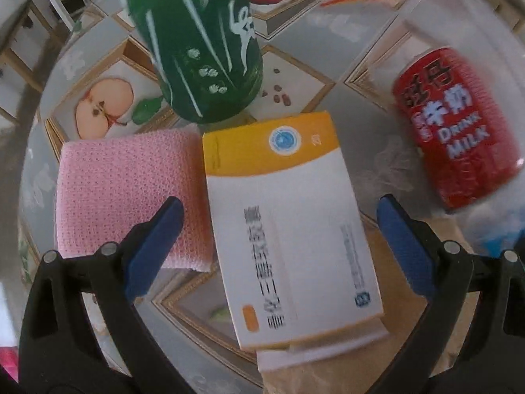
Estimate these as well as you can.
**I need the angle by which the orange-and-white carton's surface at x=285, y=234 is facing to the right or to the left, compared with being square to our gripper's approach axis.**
1 degree to the left

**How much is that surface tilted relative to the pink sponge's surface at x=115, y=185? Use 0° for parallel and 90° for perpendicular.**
2 degrees

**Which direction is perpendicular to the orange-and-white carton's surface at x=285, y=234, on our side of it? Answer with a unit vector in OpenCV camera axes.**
(-0.07, -0.19, -0.98)

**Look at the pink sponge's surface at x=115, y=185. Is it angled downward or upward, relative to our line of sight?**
upward

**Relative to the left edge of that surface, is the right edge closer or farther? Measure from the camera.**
closer

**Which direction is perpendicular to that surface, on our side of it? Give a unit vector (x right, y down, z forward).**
(-0.08, -0.15, -0.99)

